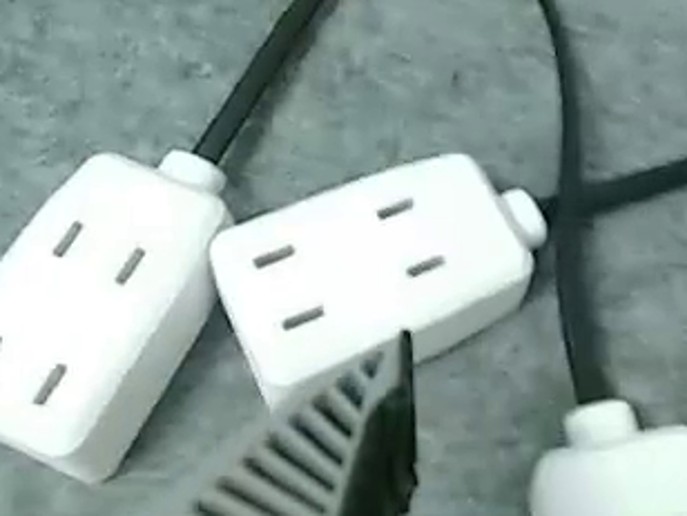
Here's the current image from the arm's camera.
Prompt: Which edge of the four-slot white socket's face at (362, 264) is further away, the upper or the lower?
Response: the upper edge

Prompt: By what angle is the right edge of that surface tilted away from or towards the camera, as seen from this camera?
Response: away from the camera by 1°

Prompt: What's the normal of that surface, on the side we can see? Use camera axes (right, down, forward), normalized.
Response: [-0.01, -0.42, -0.91]

